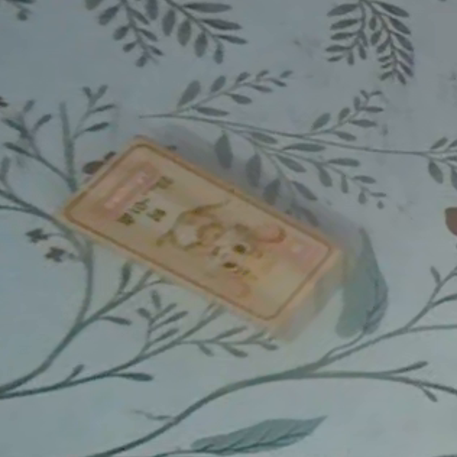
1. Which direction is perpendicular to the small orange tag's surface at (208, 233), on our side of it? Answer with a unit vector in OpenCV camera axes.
x=-0.30, y=-0.34, z=-0.89
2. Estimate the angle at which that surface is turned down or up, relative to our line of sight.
Up by 21°
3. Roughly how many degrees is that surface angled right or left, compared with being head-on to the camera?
Left by 19°
